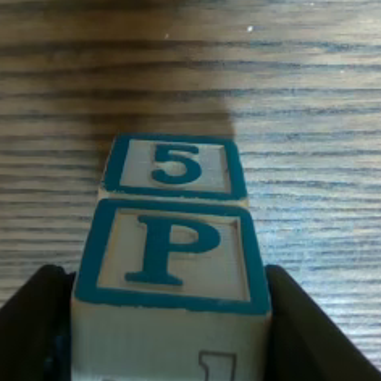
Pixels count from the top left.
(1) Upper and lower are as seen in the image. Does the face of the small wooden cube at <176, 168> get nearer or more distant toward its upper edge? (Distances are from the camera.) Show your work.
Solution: Normal (right, down, forward): [0.08, -0.85, -0.52]
Result: more distant
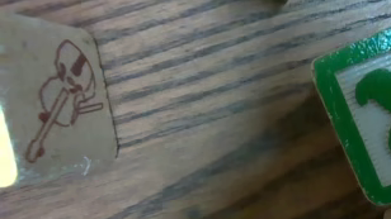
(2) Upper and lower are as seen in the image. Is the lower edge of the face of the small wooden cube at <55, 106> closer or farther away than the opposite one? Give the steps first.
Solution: Normal (right, down, forward): [0.93, -0.09, -0.34]
Result: closer
